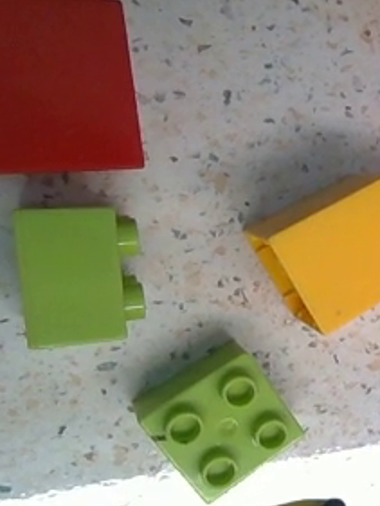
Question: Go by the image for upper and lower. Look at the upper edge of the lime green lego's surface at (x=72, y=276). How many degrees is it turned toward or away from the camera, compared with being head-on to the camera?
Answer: 6° toward the camera

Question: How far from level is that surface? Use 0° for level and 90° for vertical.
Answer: 1°

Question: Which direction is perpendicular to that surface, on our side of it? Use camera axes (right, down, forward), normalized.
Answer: x=0.11, y=0.08, z=-0.99

